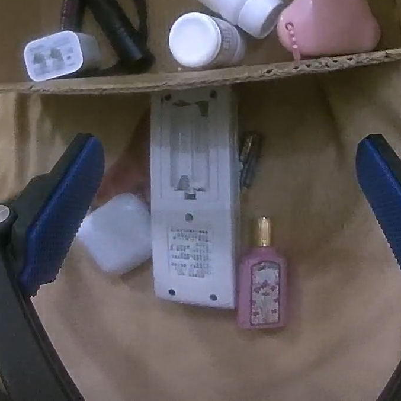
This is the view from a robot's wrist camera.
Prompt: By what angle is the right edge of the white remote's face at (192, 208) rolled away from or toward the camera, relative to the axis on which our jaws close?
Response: toward the camera by 17 degrees

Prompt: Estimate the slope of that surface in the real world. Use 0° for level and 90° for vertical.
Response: 6 degrees

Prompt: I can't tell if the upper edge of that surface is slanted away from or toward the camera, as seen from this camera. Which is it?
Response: toward the camera

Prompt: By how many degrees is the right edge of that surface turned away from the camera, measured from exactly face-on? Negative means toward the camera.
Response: -24

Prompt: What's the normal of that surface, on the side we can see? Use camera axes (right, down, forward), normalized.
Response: [-0.38, 0.13, -0.92]

